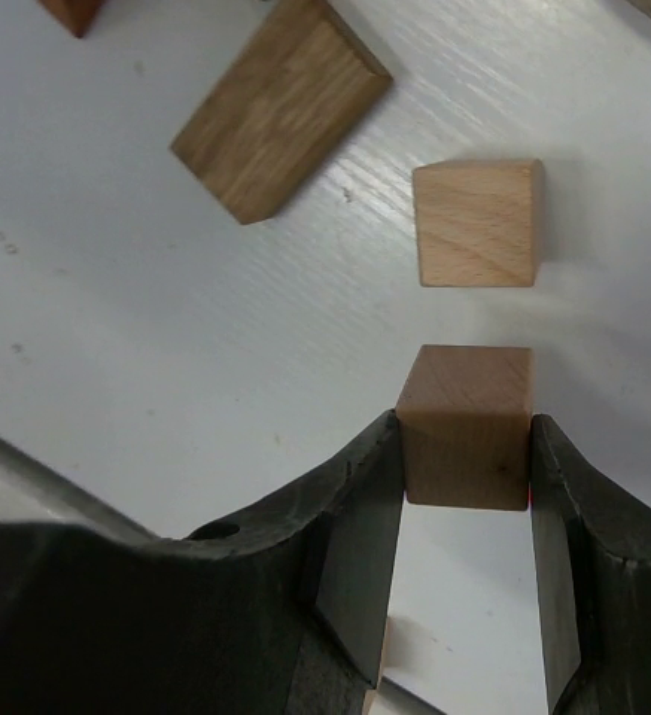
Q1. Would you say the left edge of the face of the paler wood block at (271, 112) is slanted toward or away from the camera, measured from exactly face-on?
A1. Away

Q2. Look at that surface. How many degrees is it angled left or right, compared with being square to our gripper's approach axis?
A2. 10° left

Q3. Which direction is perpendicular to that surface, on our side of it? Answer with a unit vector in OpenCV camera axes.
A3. x=-0.40, y=0.35, z=-0.84

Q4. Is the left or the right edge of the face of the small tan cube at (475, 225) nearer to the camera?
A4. Right

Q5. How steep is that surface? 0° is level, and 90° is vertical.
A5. 1°

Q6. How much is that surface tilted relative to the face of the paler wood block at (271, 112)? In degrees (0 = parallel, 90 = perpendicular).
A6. 1°

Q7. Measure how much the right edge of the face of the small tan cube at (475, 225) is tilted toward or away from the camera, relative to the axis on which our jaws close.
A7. 8° toward

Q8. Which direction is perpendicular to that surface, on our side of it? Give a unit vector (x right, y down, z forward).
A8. x=-0.40, y=0.35, z=-0.85

